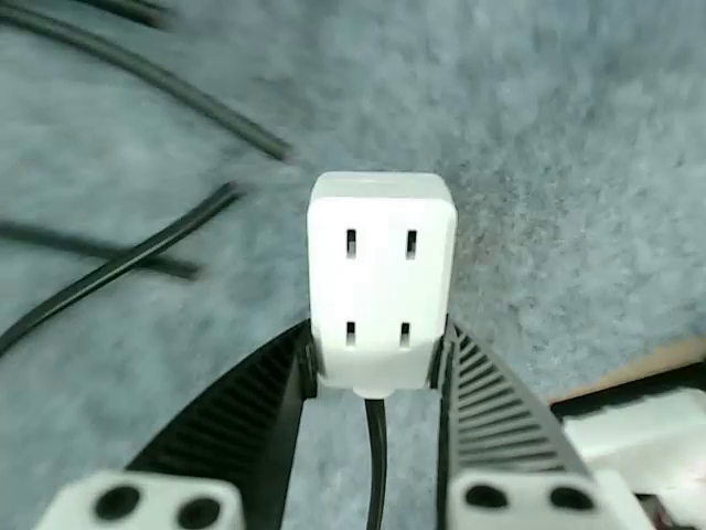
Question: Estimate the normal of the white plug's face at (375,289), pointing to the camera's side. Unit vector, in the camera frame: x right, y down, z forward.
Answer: (-0.06, 0.49, -0.87)

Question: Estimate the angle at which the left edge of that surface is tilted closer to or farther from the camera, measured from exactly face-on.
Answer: 1 deg farther from the camera.

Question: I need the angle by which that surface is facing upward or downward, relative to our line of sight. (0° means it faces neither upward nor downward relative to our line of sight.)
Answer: 32 deg downward.

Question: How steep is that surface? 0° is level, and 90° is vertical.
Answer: 8 deg.

